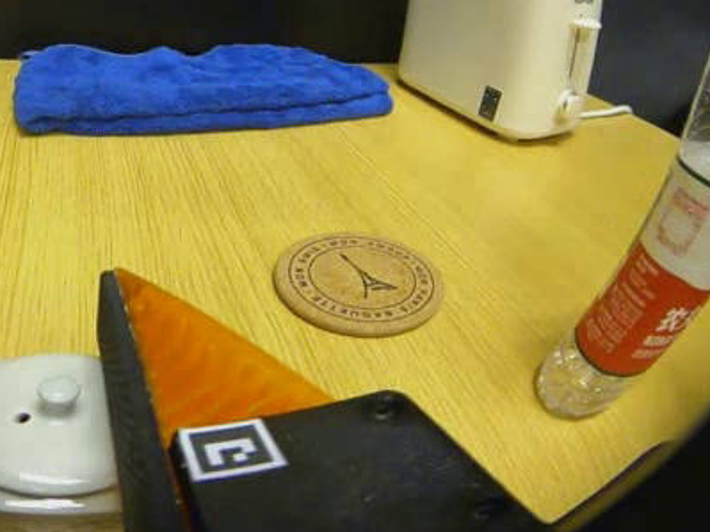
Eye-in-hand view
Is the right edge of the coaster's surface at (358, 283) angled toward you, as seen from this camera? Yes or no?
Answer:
no
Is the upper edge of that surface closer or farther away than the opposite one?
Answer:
farther away
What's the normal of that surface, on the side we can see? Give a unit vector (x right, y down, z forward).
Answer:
x=0.24, y=-0.78, z=-0.58
